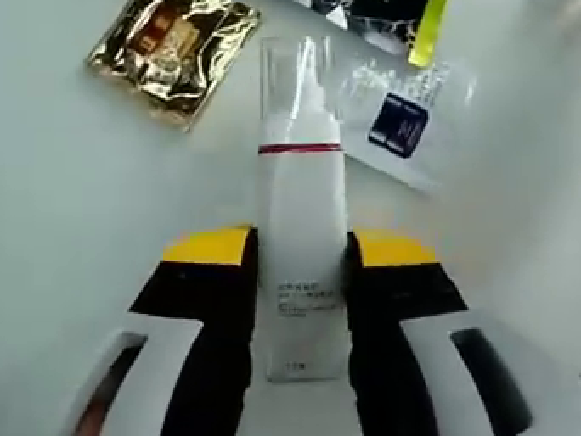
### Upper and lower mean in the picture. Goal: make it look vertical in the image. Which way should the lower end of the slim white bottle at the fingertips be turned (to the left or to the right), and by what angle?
Turn it 2° to the left.

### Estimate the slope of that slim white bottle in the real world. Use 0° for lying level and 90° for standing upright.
6°.

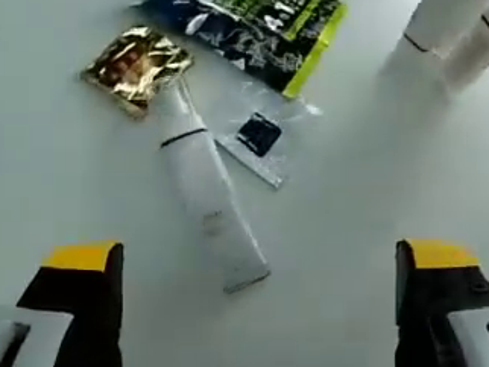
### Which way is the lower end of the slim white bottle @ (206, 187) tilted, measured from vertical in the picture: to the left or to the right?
To the right.

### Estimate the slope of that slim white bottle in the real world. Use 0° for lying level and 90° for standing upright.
2°.

